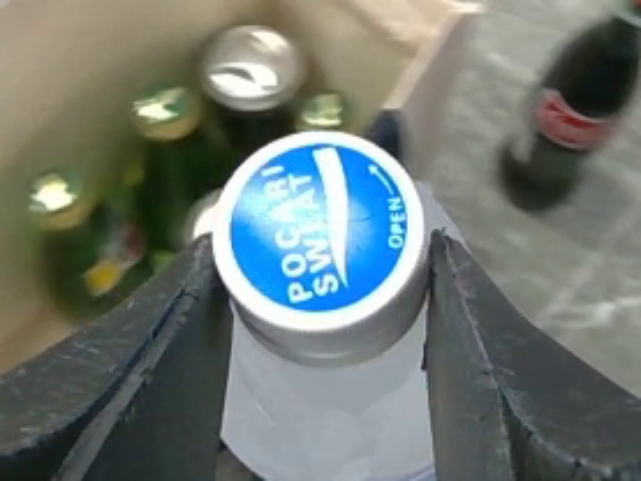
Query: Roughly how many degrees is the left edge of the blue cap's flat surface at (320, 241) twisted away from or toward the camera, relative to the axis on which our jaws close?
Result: 1 degree away from the camera
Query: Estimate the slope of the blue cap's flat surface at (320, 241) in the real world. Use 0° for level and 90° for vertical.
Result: 7 degrees
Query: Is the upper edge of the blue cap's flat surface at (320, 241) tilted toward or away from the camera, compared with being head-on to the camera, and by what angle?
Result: 17 degrees away from the camera
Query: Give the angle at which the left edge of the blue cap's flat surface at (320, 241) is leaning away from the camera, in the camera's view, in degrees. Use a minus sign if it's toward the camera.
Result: 5
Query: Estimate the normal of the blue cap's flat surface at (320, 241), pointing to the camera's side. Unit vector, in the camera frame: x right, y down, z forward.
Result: x=-0.08, y=-0.29, z=-0.95
